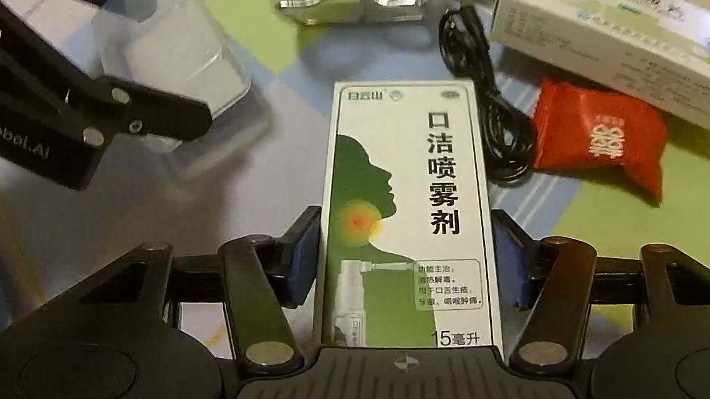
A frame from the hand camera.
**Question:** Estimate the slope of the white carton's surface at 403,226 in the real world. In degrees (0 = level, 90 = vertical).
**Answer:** 9 degrees

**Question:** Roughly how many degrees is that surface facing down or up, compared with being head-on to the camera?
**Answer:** up by 22 degrees

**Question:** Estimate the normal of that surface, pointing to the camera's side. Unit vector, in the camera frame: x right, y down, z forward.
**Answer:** [-0.10, -0.43, -0.90]

